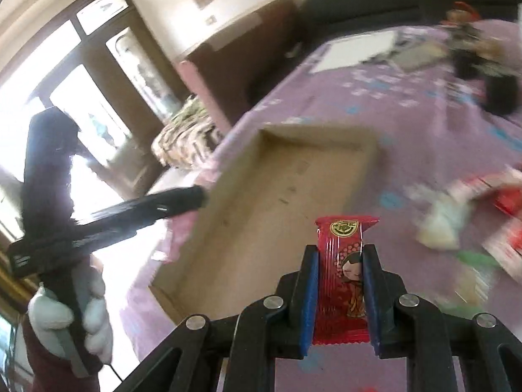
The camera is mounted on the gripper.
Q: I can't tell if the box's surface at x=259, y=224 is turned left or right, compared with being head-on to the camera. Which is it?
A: Left
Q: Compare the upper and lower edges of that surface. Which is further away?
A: The upper edge
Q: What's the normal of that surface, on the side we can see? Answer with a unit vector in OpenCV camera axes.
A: x=-0.53, y=-0.60, z=-0.60
